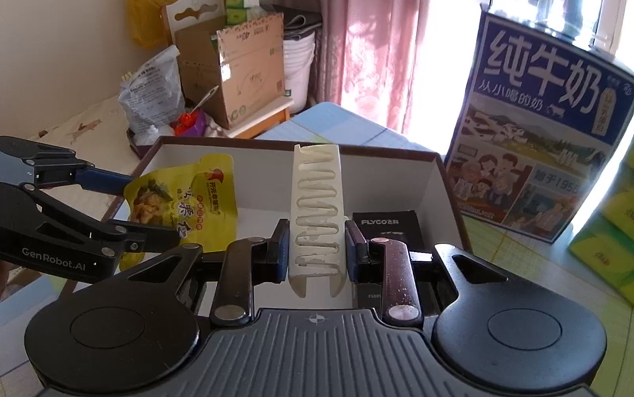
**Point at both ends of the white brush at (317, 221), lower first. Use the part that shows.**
(317, 297) and (317, 144)

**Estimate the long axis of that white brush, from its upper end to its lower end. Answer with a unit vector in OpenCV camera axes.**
x=0.00, y=0.85, z=-0.53

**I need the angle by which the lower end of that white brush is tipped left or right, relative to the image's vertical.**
0°

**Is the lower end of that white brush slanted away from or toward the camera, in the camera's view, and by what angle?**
toward the camera by 30°

